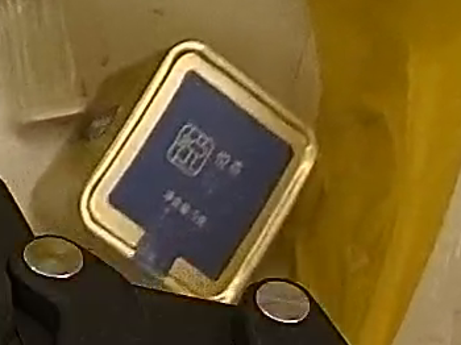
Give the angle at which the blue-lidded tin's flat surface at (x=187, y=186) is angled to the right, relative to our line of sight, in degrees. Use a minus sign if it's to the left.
21

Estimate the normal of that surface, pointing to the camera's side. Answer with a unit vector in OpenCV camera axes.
(0.40, 0.00, -0.92)

